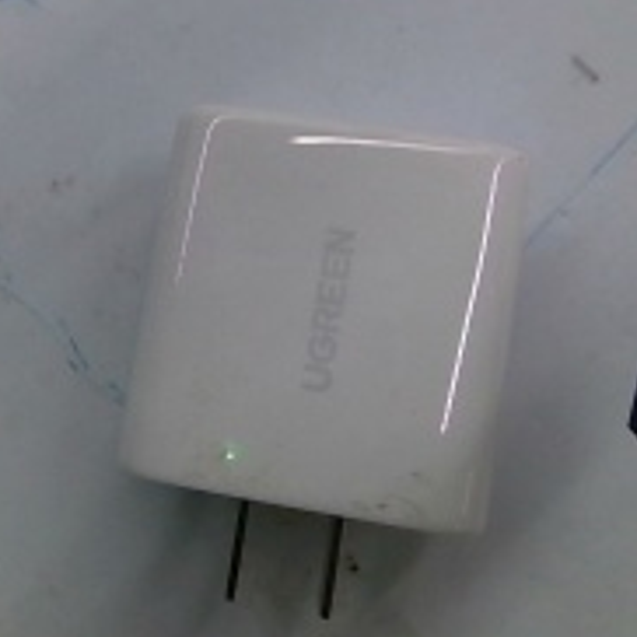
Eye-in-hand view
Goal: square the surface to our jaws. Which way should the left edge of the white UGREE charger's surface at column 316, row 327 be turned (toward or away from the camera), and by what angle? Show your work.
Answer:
Normal (right, down, forward): (0.05, -0.07, -1.00)
Line between the fingertips: (0.99, 0.00, 0.14)
Result: turn it 5 deg toward the camera
